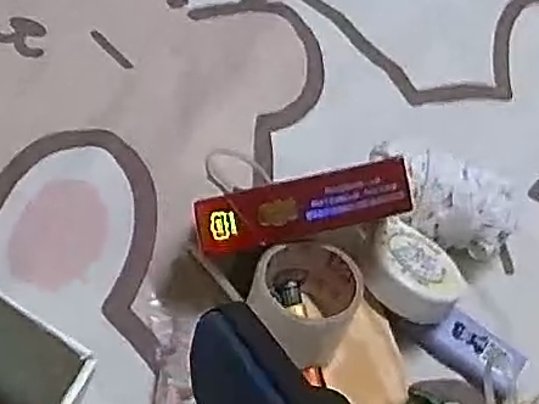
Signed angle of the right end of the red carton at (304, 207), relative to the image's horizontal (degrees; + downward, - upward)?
-14
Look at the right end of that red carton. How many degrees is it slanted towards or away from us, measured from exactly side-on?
Away from us by 5 degrees
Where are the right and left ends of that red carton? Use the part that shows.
(412, 178) and (194, 234)
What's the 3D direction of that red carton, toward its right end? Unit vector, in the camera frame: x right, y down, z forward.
x=0.97, y=-0.22, z=0.03
